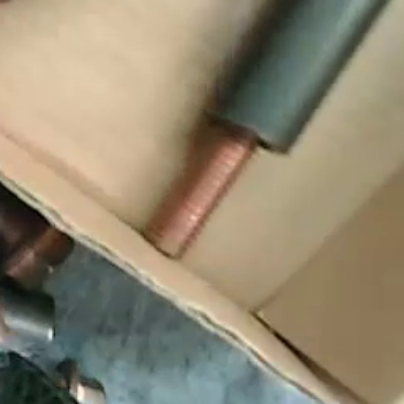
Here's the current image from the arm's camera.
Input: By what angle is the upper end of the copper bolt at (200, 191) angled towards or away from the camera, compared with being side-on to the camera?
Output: 0°
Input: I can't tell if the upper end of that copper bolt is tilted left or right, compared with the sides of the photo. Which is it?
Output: Right
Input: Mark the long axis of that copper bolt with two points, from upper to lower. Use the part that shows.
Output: (243, 130) and (159, 250)
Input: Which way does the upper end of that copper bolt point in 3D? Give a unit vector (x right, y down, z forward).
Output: [0.54, -0.84, -0.01]
